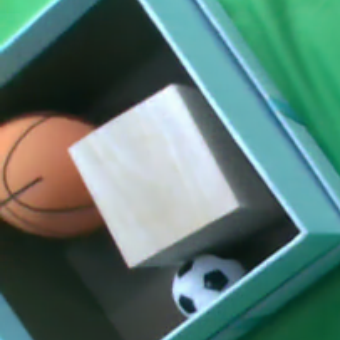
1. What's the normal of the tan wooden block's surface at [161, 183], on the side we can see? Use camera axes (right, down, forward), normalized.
[-0.55, -0.07, -0.83]
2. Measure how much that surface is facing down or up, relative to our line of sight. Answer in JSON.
{"direction": "up", "degrees": 4}
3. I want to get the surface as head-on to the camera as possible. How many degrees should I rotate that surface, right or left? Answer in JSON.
{"turn": "right", "degrees": 34}
